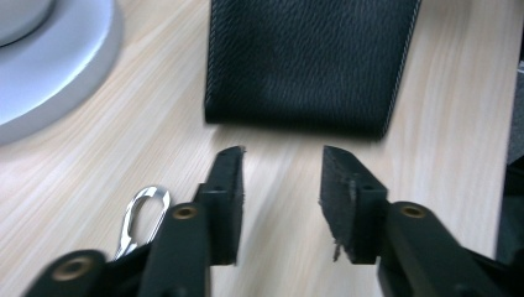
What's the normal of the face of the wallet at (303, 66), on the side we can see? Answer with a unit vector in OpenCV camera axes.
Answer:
(-0.05, 0.09, -0.99)
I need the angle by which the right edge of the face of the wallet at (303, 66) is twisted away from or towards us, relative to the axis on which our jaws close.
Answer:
3° towards
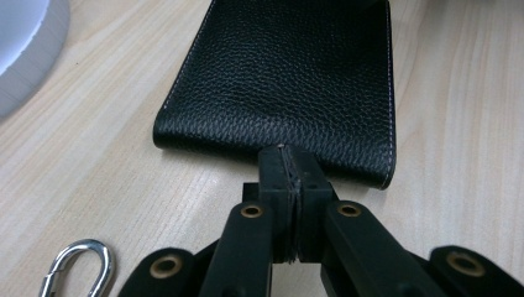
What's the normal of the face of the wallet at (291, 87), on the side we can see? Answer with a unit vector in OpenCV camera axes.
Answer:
(-0.03, -0.43, -0.90)
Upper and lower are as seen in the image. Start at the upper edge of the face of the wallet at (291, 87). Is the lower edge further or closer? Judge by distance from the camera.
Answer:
closer
